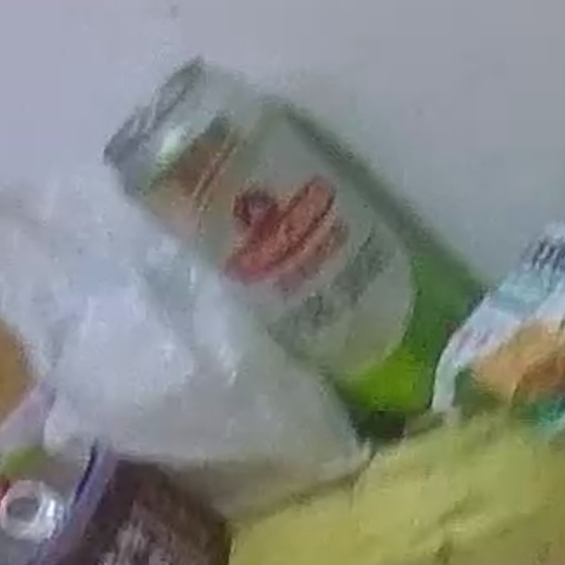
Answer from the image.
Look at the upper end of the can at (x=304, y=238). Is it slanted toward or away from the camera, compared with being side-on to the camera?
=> Toward the camera
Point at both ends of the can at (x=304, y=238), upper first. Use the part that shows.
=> (x=154, y=91) and (x=449, y=390)
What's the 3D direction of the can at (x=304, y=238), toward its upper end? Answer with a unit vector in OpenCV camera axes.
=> (-0.67, -0.68, -0.29)
